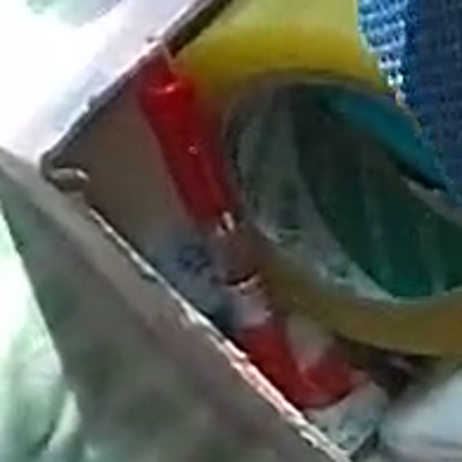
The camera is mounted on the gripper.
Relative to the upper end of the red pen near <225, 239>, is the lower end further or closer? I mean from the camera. further
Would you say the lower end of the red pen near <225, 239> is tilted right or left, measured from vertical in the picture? right
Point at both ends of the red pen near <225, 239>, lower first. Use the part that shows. <294, 418> and <152, 58>
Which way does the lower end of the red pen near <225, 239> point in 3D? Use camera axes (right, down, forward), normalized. (0.30, 0.73, 0.62)
